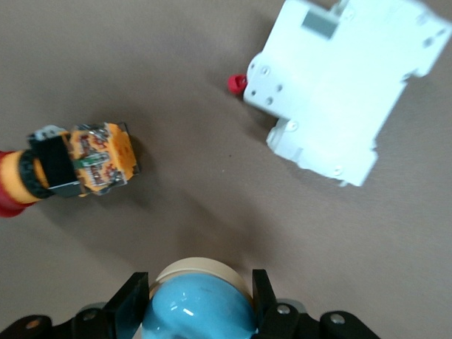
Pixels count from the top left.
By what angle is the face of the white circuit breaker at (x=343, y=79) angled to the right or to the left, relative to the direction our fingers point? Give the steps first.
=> Normal (right, down, forward): [-0.04, 0.19, -0.98]
Fingers: [-0.04, -0.08, 1.00]
Result: 5° left
